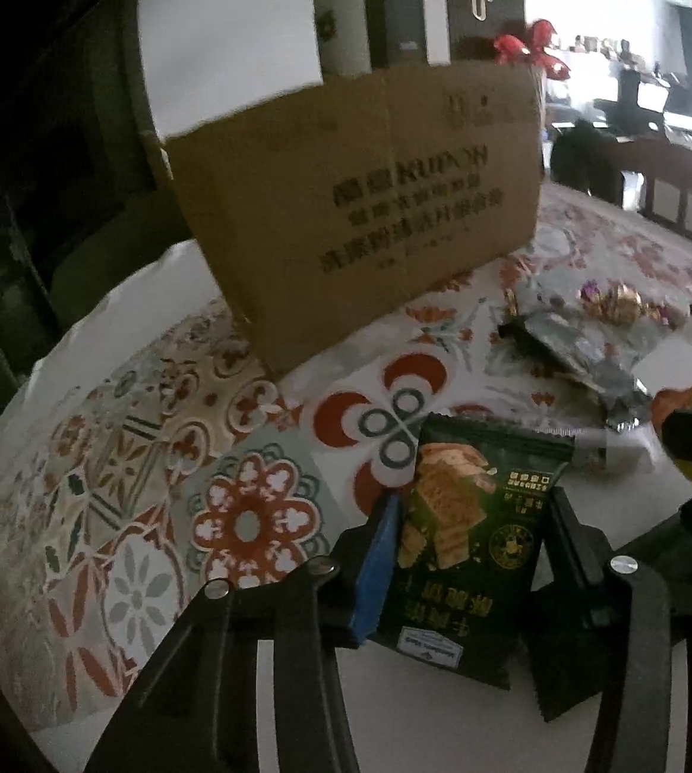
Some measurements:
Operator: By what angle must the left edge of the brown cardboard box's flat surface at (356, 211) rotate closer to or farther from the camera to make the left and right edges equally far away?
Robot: Turn it farther from the camera by 28 deg.
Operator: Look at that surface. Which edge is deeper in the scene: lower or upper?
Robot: The lower edge.
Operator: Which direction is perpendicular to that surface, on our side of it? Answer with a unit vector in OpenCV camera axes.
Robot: [0.47, 0.57, -0.67]
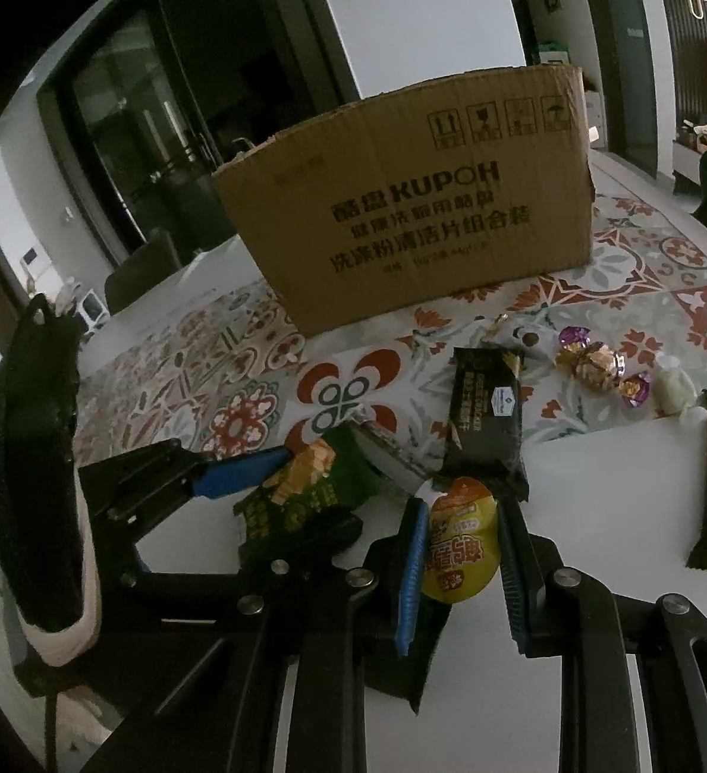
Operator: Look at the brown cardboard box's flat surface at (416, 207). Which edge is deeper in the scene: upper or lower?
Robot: The lower edge.
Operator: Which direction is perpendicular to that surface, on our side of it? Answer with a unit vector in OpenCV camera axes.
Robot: [-0.06, 0.76, -0.64]
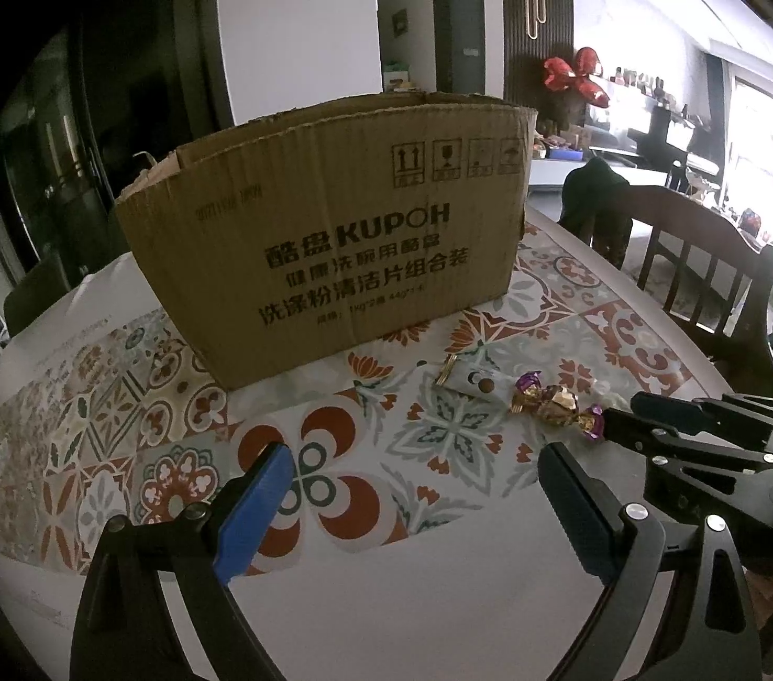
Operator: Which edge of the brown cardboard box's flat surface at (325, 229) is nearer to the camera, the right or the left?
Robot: The left edge.
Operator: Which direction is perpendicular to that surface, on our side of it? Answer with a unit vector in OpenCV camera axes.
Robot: [0.35, 0.68, -0.64]
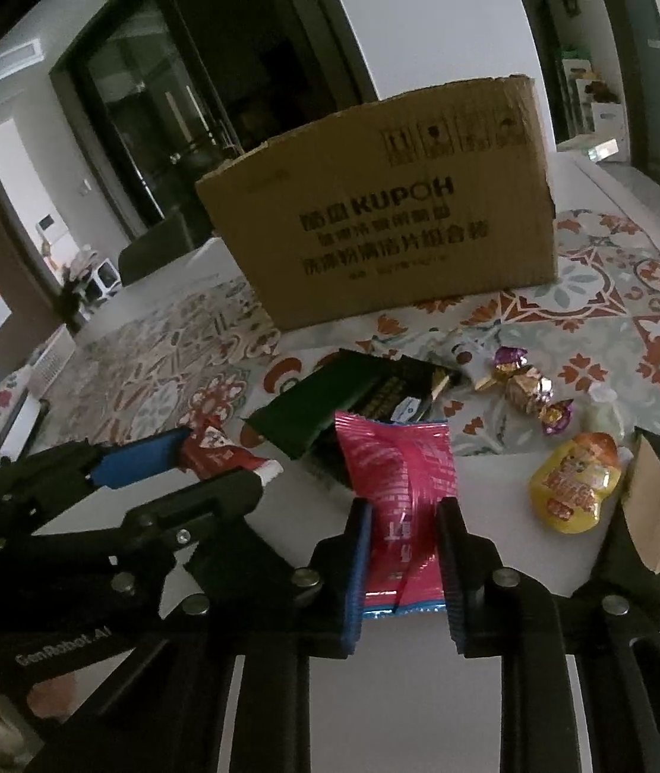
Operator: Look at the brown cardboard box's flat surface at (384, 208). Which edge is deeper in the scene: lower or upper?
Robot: The lower edge.
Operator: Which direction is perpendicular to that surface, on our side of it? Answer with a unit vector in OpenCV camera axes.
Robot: [-0.20, 0.77, -0.61]
